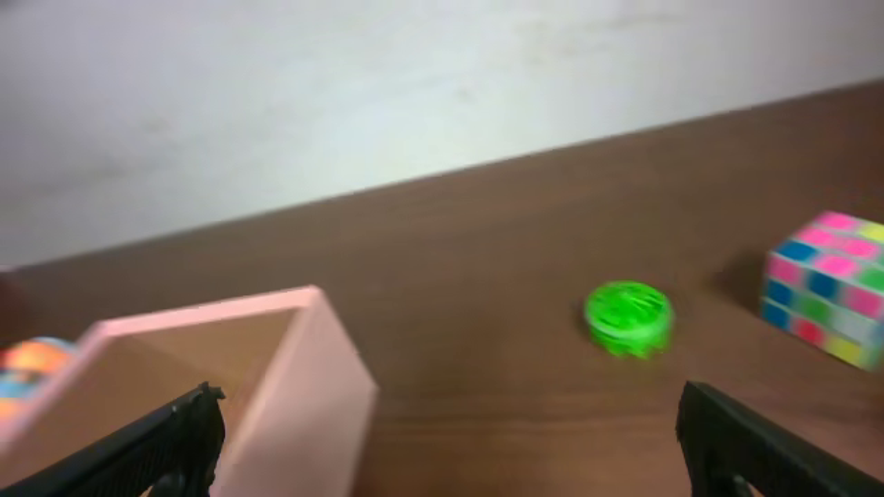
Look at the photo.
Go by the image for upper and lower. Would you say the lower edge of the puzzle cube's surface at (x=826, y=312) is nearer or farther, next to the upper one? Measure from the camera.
farther
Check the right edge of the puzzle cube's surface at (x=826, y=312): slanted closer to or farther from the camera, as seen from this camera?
closer
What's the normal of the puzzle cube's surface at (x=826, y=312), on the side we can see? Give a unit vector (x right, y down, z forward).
x=-0.84, y=0.47, z=-0.27
